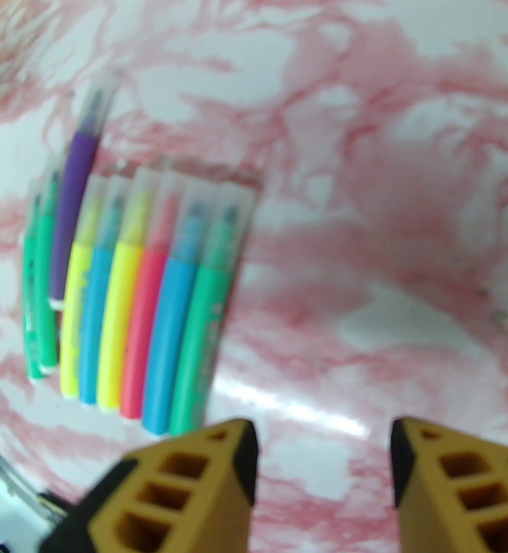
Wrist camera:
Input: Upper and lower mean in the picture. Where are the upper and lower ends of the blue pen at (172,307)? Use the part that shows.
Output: (206,182) and (152,433)
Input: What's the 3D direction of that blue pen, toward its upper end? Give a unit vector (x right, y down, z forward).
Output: [0.27, -0.95, -0.14]
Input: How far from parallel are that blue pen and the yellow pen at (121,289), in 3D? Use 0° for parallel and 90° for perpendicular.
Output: 2°
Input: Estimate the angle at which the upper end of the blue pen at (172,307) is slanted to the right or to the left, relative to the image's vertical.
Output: right by 12°
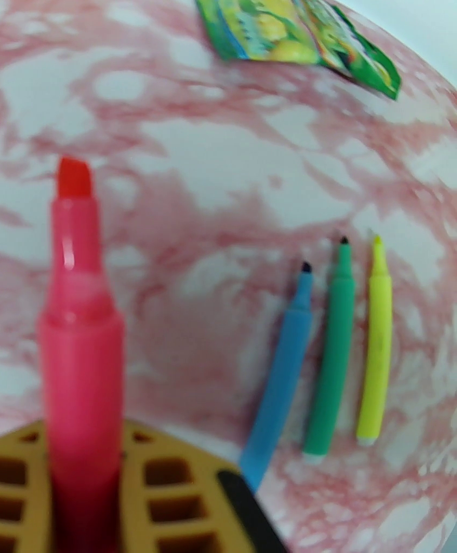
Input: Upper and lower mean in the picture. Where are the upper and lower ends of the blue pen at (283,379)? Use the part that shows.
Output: (307,262) and (242,490)
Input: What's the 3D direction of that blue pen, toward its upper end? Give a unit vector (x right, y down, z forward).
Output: [0.22, -0.94, 0.26]
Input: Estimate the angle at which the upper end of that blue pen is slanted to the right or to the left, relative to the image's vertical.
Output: right by 16°
